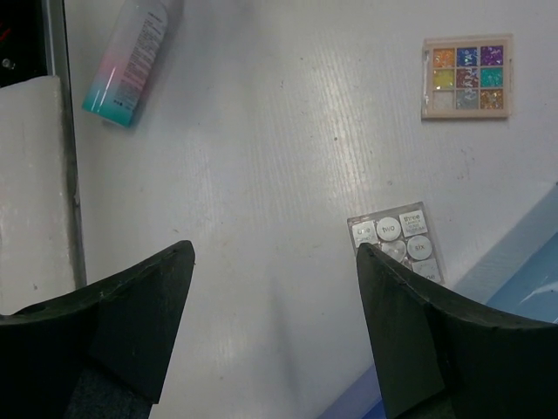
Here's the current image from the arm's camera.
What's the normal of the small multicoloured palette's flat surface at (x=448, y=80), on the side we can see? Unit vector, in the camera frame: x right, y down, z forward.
x=-0.25, y=-0.11, z=-0.96

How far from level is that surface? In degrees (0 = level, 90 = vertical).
1°.

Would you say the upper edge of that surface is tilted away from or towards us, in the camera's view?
Away.

